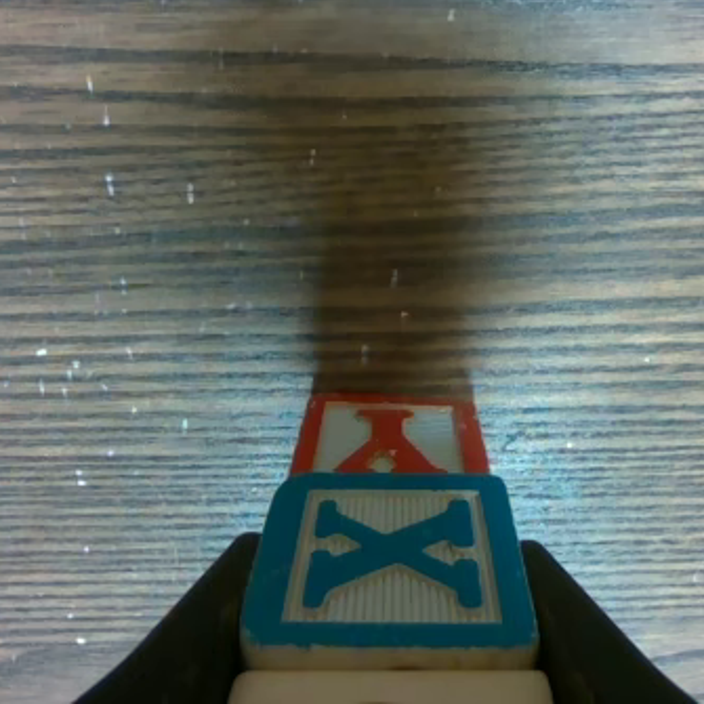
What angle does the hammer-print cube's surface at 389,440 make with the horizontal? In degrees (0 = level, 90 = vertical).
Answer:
88°
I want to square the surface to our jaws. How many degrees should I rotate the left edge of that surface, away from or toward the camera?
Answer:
turn it 3° away from the camera
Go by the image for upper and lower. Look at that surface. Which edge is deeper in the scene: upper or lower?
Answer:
upper
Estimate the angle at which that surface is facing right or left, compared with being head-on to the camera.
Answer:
4° right
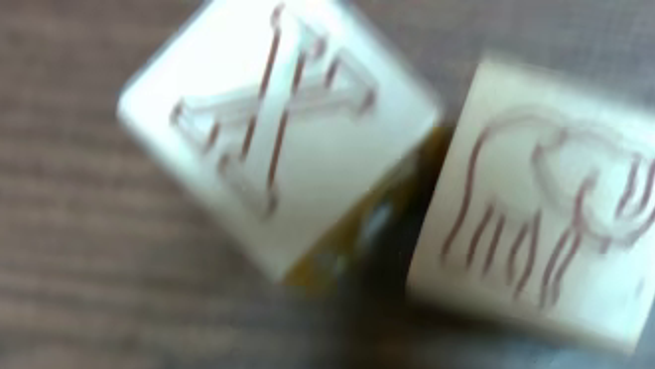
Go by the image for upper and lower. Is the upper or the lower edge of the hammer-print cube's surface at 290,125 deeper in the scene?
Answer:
upper
